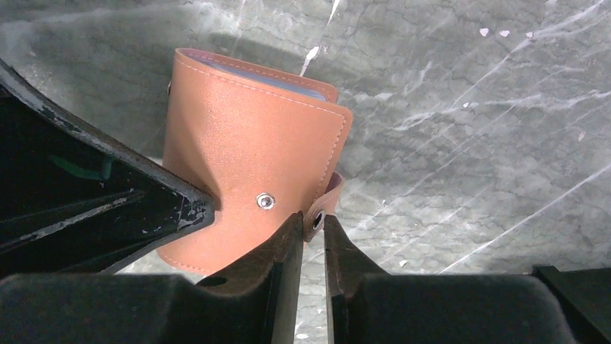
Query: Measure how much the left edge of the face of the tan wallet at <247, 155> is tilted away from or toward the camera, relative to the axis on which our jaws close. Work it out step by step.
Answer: Normal (right, down, forward): [0.02, 0.43, -0.90]
Line between the fingertips: [1.00, 0.00, -0.07]
Result: 4 degrees toward the camera
